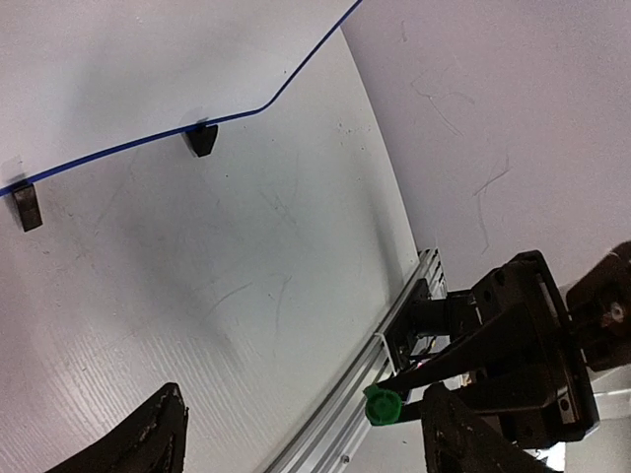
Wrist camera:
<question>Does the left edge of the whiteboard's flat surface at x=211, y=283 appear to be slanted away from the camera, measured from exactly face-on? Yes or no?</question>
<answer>No.</answer>
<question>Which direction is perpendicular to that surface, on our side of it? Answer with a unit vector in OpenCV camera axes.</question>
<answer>[0.79, -0.16, -0.59]</answer>
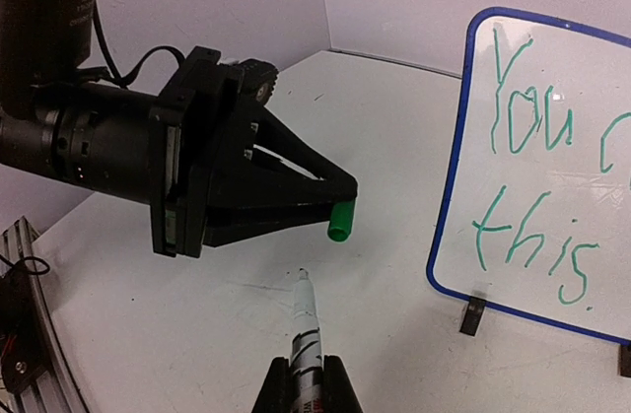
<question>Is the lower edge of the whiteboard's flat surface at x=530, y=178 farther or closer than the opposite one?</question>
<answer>Farther.</answer>
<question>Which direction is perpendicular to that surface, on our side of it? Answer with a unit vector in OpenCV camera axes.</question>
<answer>[-0.50, 0.39, -0.77]</answer>
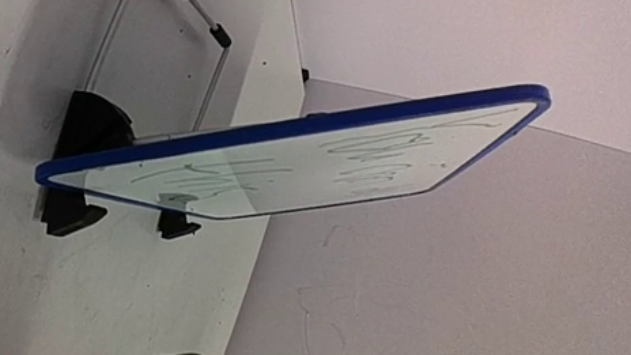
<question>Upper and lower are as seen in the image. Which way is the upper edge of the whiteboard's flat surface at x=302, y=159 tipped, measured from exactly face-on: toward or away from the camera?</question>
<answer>Toward.</answer>
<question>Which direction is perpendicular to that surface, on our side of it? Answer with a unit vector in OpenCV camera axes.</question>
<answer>[0.12, 0.98, -0.16]</answer>
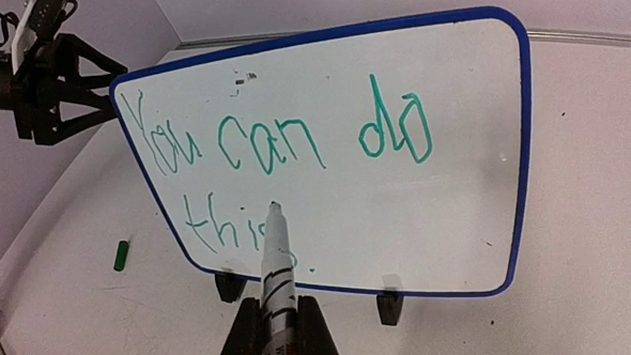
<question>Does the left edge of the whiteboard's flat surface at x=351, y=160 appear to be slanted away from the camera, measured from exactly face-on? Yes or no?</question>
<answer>Yes.</answer>
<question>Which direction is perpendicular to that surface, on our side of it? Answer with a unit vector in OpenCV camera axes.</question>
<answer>[-0.30, 0.57, -0.77]</answer>
